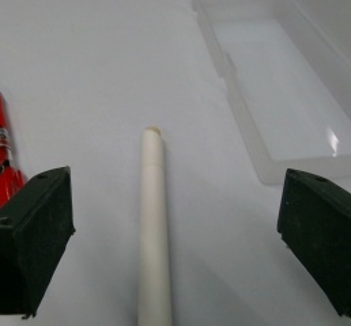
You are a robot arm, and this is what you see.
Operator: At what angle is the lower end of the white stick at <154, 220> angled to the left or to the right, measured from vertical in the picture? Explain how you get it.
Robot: Ends: lower <156, 325>; upper <152, 127>
Result: 1 degree right.
